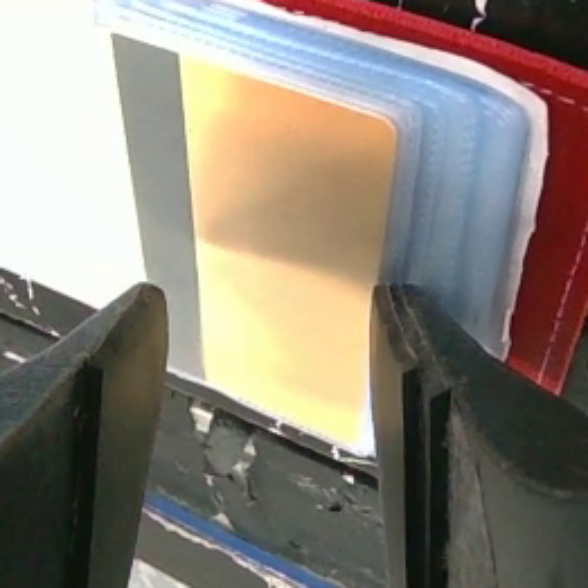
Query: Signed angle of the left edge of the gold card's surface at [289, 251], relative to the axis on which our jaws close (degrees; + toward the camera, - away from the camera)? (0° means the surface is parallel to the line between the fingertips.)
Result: -31
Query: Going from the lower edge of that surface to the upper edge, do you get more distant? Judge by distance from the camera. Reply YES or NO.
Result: NO
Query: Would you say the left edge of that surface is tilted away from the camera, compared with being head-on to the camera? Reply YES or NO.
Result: YES
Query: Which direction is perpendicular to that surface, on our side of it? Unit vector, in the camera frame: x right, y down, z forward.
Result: (-0.51, 0.64, -0.58)
